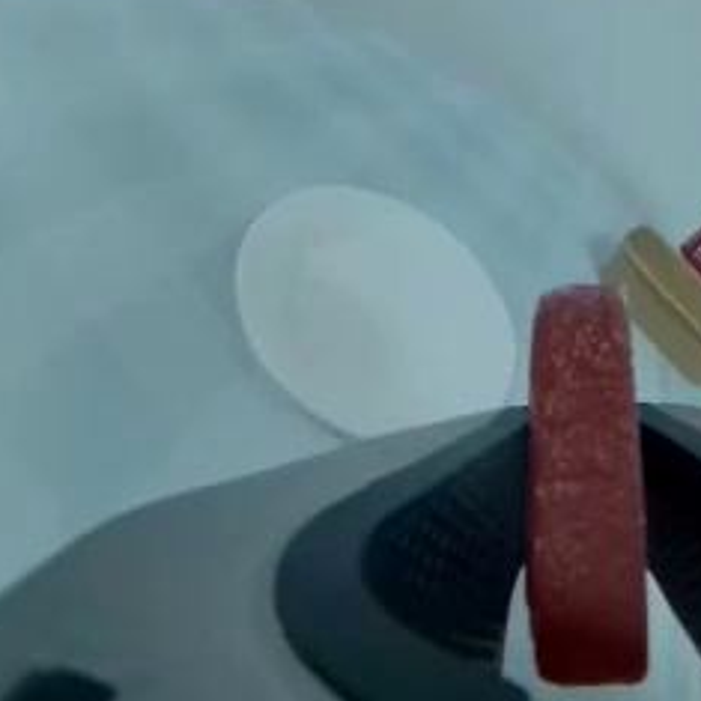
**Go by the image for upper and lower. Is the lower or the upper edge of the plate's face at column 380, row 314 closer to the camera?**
Lower

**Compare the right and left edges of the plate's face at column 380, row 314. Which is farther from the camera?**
Right

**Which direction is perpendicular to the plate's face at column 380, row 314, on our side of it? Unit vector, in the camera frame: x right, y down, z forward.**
x=0.37, y=-0.47, z=-0.80

